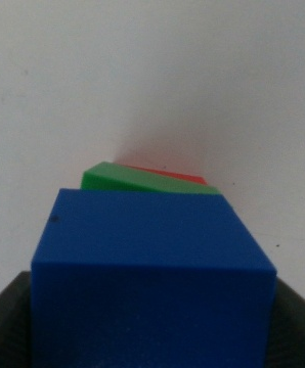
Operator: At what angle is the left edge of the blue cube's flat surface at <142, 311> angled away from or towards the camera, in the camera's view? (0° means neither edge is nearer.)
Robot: 7 degrees towards
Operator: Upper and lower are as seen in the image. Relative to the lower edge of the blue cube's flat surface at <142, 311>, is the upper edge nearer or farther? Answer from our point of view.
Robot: nearer
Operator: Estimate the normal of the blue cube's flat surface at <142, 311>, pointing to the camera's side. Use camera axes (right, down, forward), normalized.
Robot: (0.13, 0.20, -0.97)
